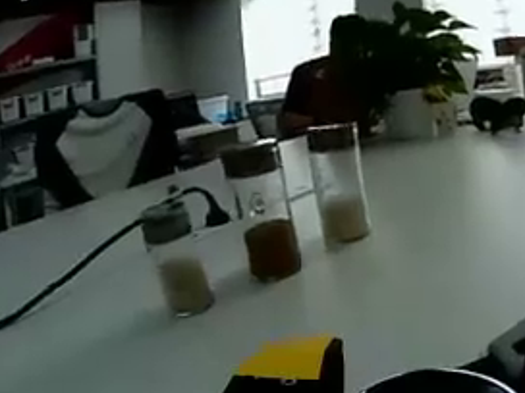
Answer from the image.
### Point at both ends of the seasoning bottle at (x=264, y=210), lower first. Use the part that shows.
(x=281, y=278) and (x=250, y=142)

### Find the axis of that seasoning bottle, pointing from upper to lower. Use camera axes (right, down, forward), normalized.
(0.20, 0.96, 0.21)

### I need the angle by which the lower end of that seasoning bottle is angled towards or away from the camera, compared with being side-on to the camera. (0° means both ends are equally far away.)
15 deg away

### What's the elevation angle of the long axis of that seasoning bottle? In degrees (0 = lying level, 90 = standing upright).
89 deg

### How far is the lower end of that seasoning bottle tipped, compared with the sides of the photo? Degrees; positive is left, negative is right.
-13

